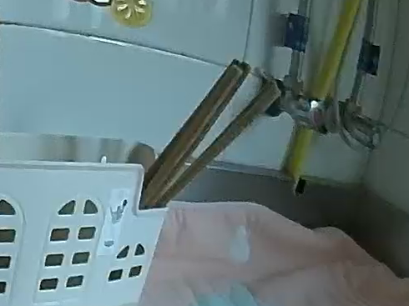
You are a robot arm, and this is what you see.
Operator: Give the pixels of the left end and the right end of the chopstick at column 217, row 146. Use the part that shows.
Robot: column 154, row 207 and column 278, row 84
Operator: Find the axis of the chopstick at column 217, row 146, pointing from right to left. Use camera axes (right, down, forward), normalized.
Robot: x=-0.71, y=0.68, z=0.20
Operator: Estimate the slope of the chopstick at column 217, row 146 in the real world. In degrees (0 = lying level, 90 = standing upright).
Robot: 60°
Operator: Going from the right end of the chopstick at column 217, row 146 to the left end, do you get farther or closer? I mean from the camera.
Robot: Farther
